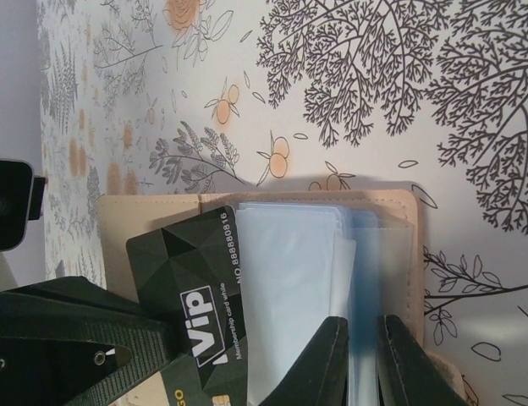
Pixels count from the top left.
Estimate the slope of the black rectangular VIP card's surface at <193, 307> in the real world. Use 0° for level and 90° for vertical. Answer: 26°
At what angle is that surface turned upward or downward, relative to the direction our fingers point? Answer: 24° upward
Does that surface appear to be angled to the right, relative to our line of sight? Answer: Nope
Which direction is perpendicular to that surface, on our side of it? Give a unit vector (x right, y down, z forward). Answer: [-0.51, 0.02, -0.86]
